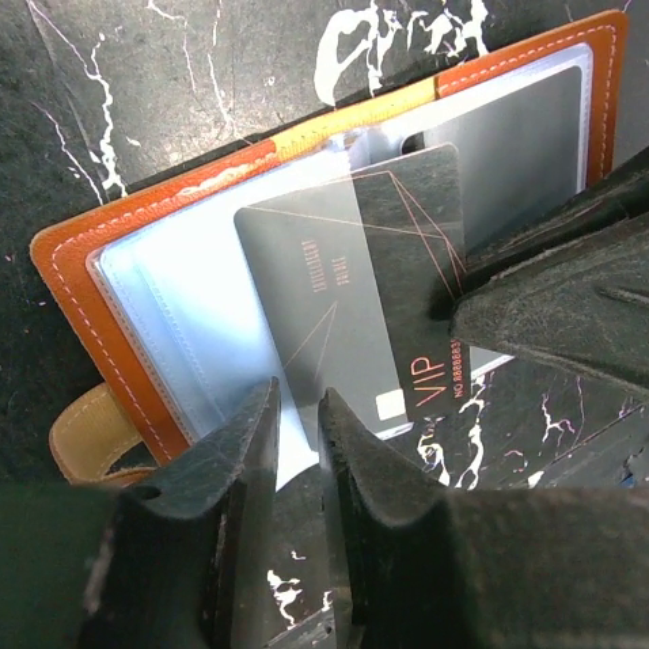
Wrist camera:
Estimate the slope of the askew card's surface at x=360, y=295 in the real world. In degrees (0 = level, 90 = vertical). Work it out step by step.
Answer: Normal (right, down, forward): (0.31, 0.50, -0.80)
Up: (0.48, 0.44, -0.76)
Result: 11 degrees.
